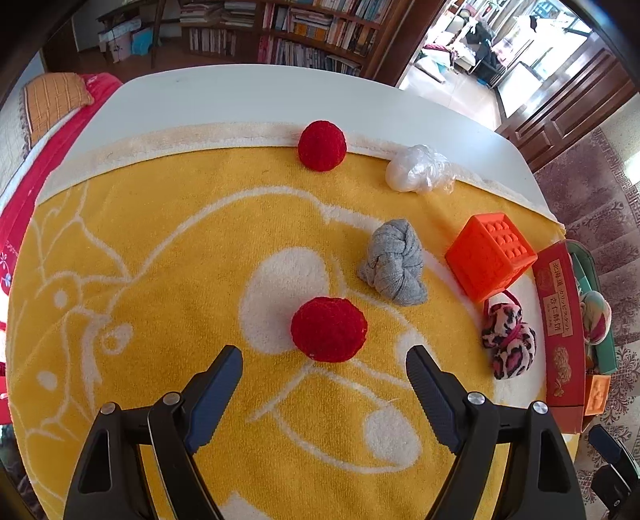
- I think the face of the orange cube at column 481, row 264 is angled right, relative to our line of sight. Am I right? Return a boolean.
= false
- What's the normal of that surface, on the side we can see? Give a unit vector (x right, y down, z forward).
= (-0.92, 0.24, -0.32)
